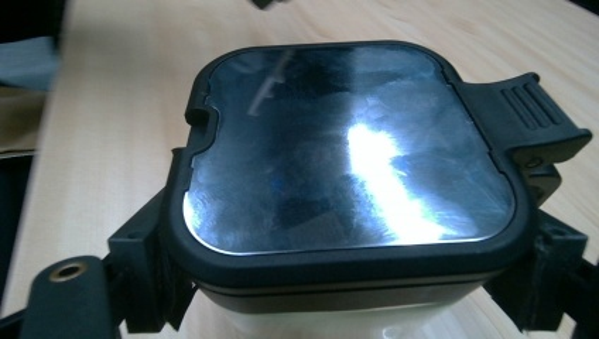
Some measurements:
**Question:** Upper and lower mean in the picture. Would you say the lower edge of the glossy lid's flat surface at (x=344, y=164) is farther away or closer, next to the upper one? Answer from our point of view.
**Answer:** closer

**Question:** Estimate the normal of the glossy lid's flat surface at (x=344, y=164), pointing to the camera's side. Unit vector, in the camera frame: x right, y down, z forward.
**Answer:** x=0.00, y=-0.54, z=-0.84

